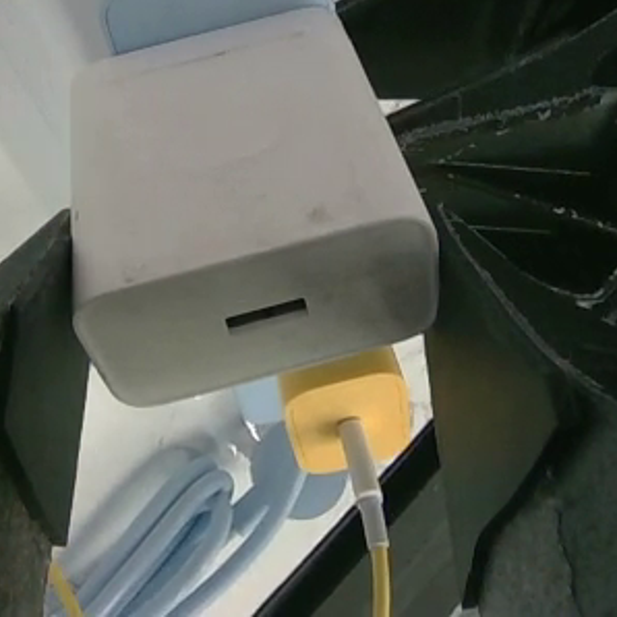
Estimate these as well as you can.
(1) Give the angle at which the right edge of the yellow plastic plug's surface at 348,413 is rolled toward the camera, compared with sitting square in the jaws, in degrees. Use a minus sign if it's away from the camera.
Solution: -5
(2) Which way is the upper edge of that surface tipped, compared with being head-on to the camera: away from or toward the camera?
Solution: toward
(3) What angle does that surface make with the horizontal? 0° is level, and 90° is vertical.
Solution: 34°
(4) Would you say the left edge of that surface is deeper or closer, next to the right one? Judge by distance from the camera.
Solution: closer
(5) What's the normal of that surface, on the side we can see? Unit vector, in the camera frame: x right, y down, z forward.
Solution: x=0.13, y=0.68, z=-0.72
